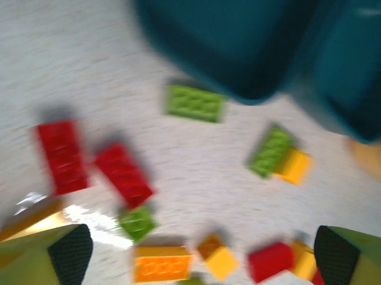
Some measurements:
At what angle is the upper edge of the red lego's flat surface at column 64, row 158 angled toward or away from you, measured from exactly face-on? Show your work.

Normal (right, down, forward): x=0.38, y=0.12, z=-0.92
Result: 10° toward

